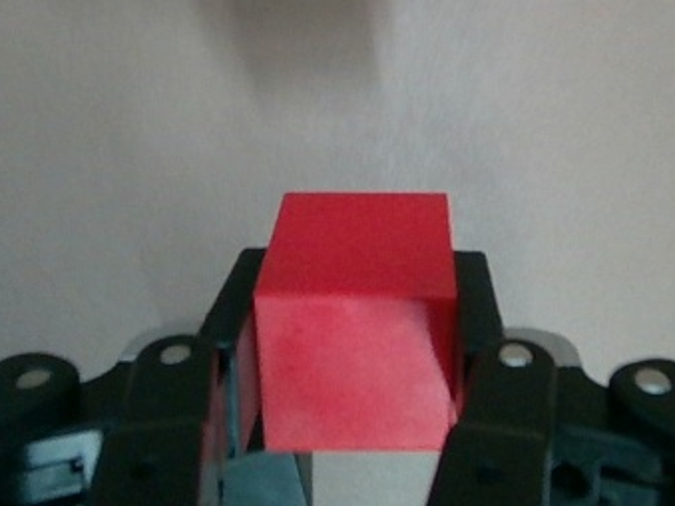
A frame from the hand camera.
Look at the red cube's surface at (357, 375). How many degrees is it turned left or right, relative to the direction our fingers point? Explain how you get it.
Normal (right, down, forward): x=-0.09, y=0.40, z=-0.91
Fingers: x=0.09, y=-0.35, z=0.93
Result: 0 deg.
